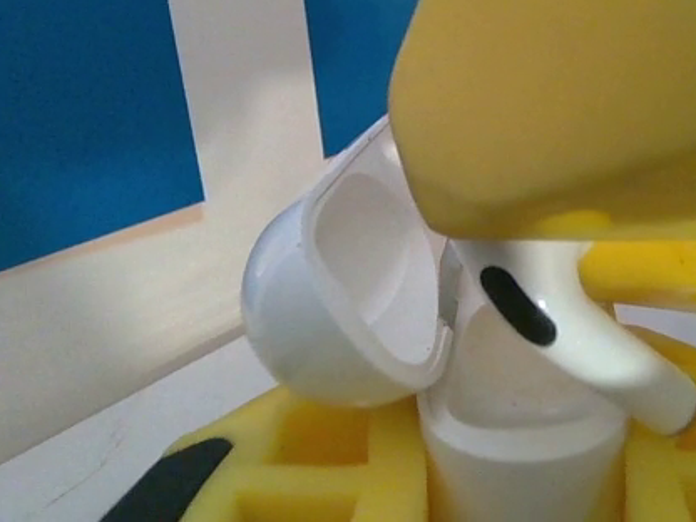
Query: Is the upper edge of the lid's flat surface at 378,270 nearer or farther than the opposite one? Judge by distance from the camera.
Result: Farther
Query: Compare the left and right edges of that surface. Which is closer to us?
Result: Left
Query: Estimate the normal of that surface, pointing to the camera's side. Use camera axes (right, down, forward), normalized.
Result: [0.59, -0.60, -0.54]
